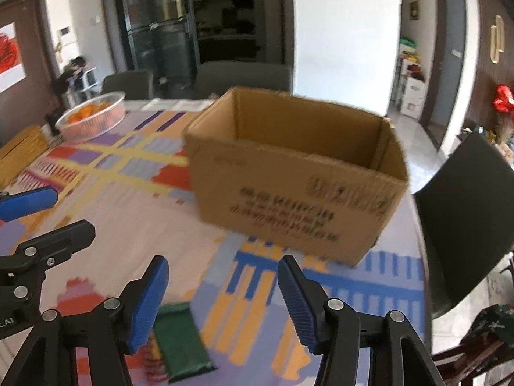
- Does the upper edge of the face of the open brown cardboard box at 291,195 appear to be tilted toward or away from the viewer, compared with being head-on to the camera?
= toward the viewer
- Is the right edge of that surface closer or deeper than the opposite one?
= closer
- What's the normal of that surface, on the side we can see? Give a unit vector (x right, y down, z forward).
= [-0.34, 0.67, -0.66]
